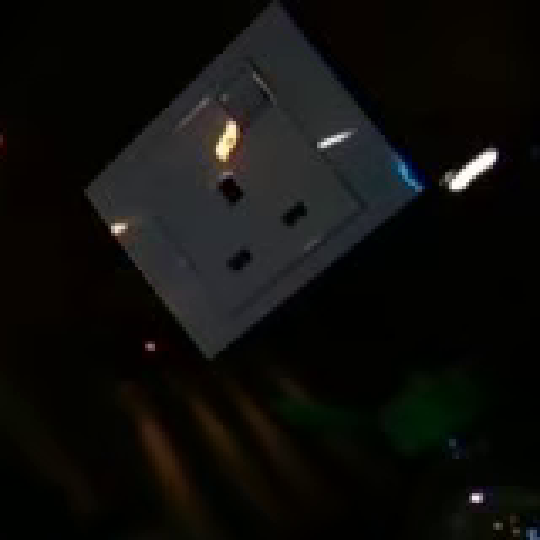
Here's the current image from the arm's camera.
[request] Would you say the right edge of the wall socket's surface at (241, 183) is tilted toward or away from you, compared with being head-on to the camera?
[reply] Toward
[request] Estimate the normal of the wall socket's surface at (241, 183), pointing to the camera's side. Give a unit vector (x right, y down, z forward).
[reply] (-0.35, 0.07, -0.93)
